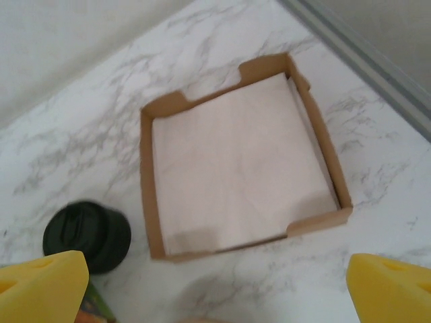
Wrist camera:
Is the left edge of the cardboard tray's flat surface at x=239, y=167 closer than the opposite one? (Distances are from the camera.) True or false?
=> false
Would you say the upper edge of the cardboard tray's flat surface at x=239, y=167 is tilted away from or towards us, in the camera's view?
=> away from us
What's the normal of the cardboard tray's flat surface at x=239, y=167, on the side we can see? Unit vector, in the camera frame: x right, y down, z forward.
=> x=-0.29, y=-0.36, z=-0.89
